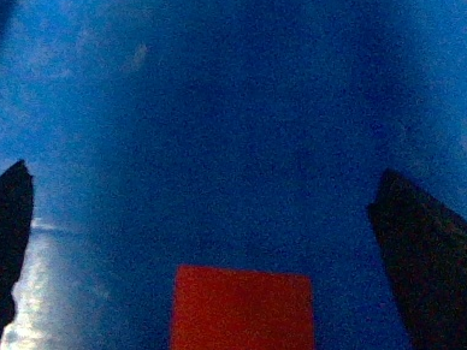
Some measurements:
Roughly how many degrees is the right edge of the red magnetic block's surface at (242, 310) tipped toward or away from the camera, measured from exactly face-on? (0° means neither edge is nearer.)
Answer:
1 degree toward
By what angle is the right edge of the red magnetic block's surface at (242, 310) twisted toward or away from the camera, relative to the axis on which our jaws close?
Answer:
9 degrees toward
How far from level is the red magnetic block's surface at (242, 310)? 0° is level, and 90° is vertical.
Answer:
4 degrees
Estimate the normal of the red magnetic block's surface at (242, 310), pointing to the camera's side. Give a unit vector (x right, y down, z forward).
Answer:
[-0.03, -0.38, -0.93]
